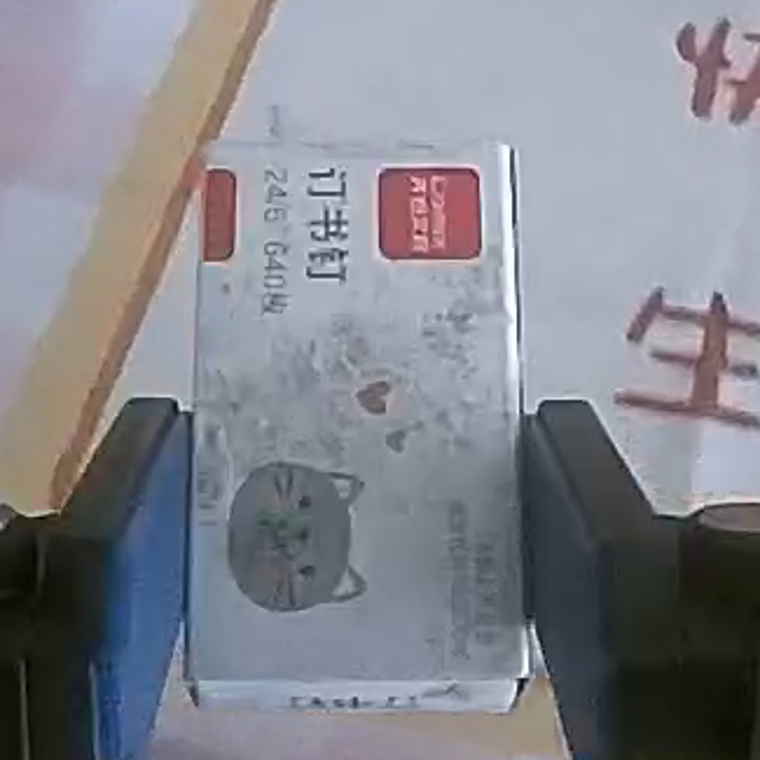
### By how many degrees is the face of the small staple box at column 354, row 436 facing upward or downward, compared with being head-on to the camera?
17° up

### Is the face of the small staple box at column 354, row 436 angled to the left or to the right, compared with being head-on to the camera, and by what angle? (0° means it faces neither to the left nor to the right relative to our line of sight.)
0°

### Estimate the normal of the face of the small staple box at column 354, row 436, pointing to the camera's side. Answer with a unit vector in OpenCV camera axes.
[0.01, -0.32, -0.95]

